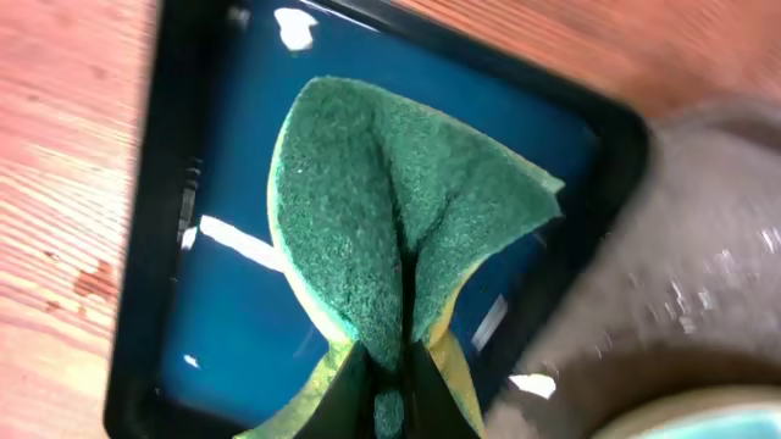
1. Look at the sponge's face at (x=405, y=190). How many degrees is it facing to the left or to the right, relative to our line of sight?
right by 9 degrees
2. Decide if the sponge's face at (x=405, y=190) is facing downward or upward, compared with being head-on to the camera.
up
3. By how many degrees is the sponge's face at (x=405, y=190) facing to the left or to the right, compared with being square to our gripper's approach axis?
right by 8 degrees
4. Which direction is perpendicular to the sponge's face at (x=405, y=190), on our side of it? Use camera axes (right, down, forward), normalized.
(0.11, -0.15, -0.98)
